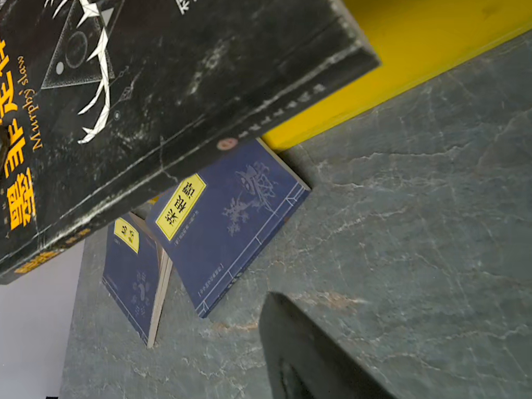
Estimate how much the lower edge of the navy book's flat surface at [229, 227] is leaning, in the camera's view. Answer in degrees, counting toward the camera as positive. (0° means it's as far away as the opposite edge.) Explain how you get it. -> Normal (right, down, forward): x=-0.57, y=0.00, z=-0.82
Result: -3
